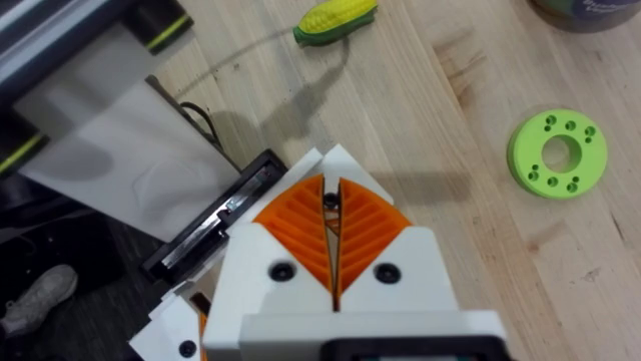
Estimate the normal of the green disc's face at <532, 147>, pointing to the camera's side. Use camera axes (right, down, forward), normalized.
[-0.09, 0.01, -1.00]
